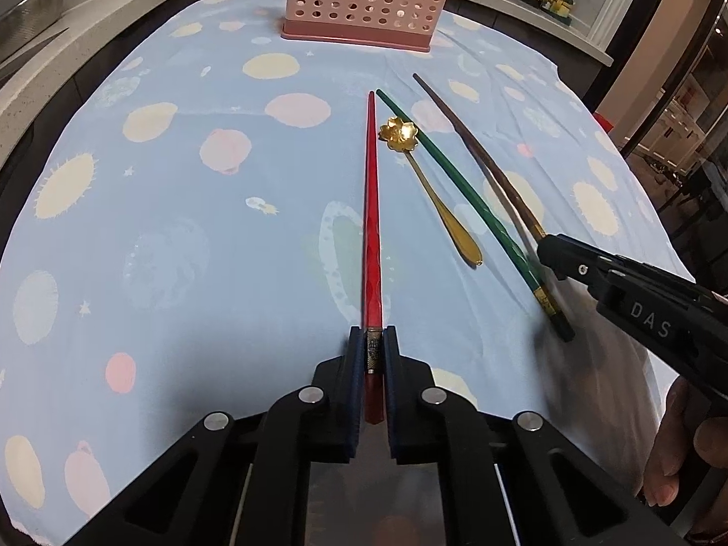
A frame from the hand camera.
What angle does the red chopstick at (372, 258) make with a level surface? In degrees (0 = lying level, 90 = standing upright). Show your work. Ends: upper (371, 91); lower (373, 424)
Axis, lower to upper (right, down, forward): x=0.01, y=-0.86, z=0.51
Up: x=0.18, y=-0.44, z=-0.88
Result: 4°
